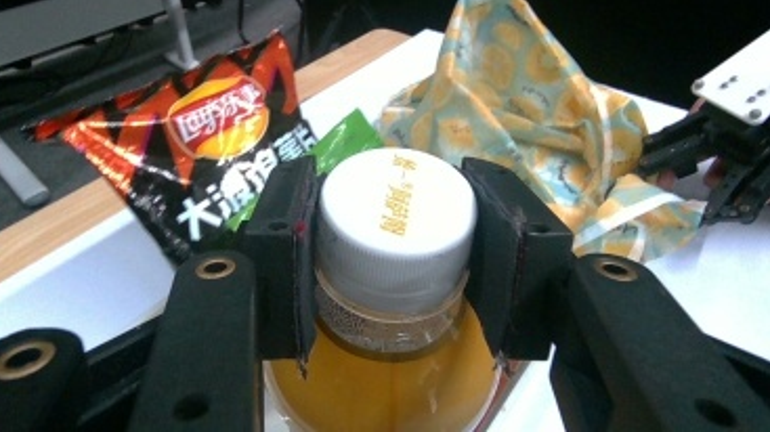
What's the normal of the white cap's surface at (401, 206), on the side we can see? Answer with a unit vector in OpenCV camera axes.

x=0.11, y=-0.68, z=-0.73

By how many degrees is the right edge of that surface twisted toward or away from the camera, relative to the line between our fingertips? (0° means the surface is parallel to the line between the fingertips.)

3° away from the camera

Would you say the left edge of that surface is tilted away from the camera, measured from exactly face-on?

No

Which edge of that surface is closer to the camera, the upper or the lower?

The lower edge

